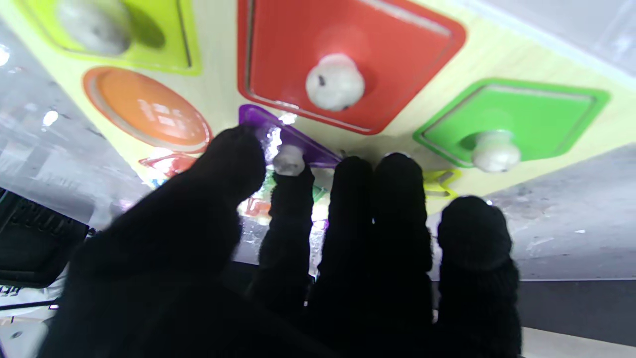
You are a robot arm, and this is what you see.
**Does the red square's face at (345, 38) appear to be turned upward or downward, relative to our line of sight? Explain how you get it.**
Normal (right, down, forward): (-0.13, 0.90, -0.41)
Result: downward

